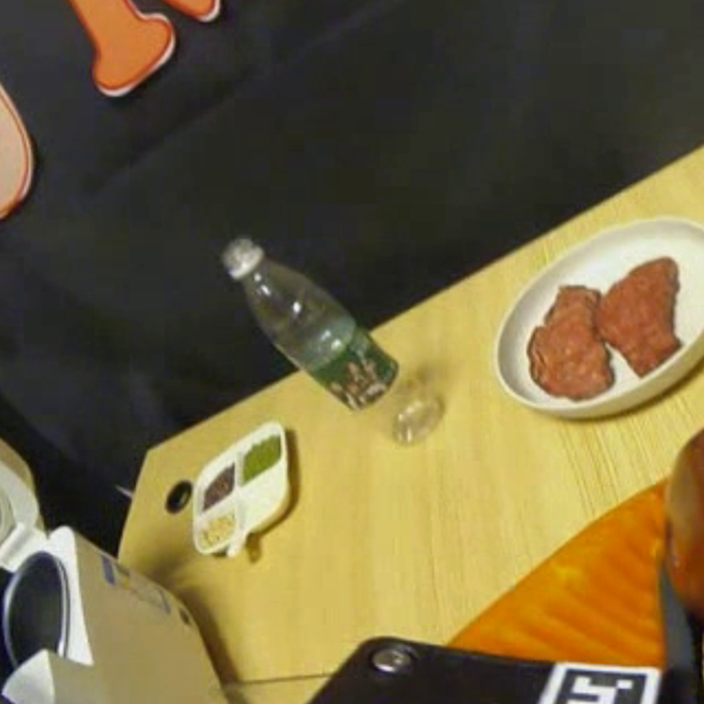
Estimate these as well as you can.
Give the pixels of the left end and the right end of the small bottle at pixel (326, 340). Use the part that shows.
(227, 246) and (434, 427)
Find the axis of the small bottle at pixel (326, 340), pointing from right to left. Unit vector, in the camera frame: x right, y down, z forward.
[-0.69, -0.65, -0.31]
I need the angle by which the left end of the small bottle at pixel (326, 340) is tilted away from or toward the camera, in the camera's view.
Toward by 17 deg
